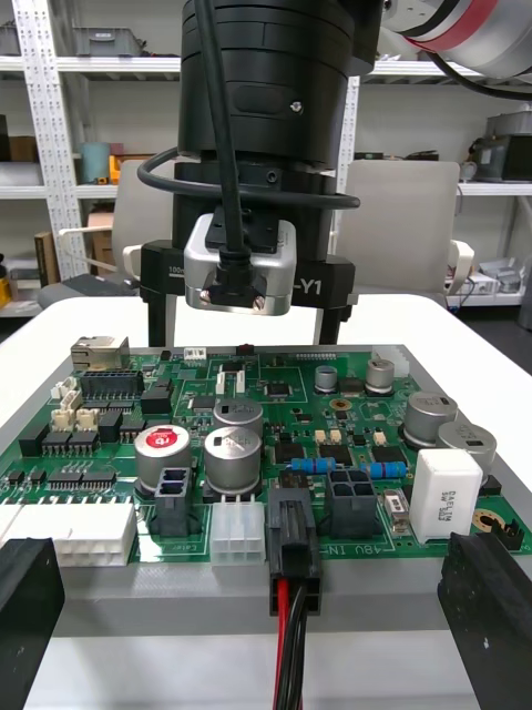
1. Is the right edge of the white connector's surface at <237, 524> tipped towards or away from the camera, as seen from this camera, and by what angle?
7 deg towards the camera
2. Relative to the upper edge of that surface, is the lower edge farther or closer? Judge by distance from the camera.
closer
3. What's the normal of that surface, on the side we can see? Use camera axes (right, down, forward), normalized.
[-0.06, -0.90, -0.43]
